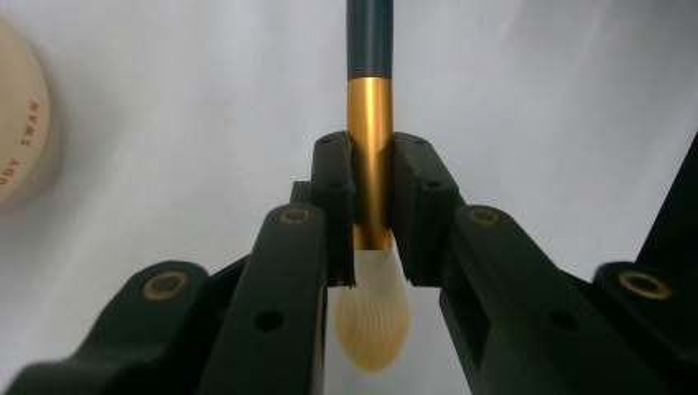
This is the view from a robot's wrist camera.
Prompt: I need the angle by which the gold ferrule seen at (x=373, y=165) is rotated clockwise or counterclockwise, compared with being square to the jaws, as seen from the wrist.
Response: 0°.

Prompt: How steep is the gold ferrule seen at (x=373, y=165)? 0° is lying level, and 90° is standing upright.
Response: 5°.

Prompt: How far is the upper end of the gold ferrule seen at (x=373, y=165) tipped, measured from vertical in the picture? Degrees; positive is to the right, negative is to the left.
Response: 0

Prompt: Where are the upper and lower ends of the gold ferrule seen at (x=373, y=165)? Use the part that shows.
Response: (x=373, y=77) and (x=373, y=249)

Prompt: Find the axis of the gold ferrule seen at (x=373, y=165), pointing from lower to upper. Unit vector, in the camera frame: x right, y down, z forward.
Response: x=0.00, y=-1.00, z=-0.06

